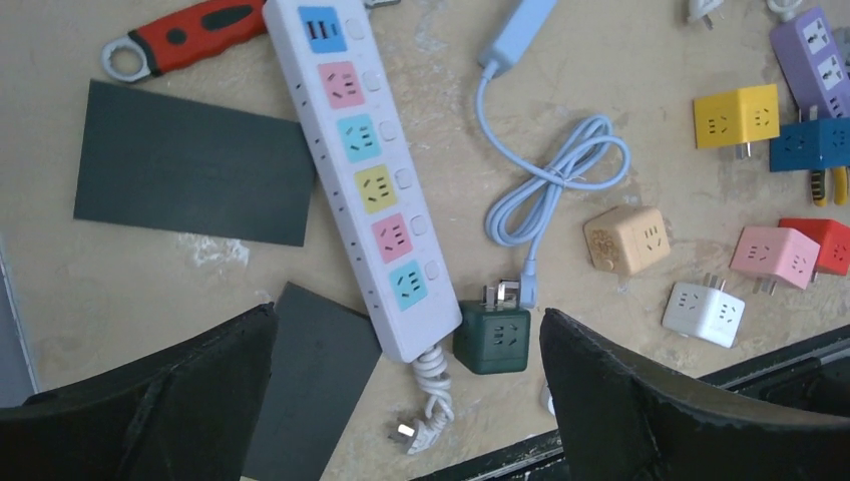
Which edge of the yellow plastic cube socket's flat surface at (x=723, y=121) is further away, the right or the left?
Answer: left
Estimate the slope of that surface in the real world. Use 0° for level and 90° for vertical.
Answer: 90 degrees
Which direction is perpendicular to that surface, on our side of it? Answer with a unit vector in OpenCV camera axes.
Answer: [-0.93, 0.21, -0.29]
